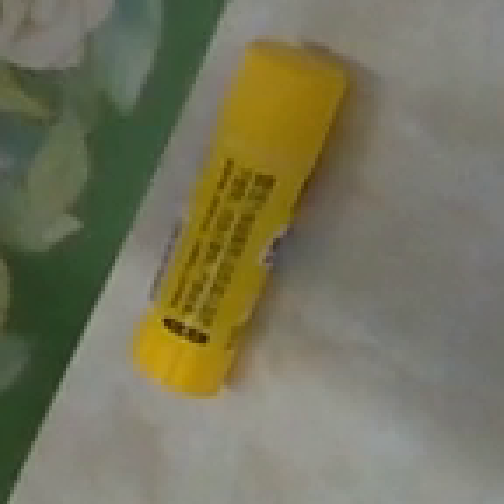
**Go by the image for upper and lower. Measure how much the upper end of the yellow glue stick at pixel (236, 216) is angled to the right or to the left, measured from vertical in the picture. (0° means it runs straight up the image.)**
to the right by 22°

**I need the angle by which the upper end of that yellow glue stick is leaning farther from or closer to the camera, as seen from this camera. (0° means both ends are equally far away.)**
closer to the camera by 18°

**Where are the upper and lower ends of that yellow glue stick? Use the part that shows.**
(304, 47) and (167, 385)

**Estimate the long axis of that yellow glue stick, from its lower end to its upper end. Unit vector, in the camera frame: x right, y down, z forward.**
x=0.36, y=-0.87, z=-0.33

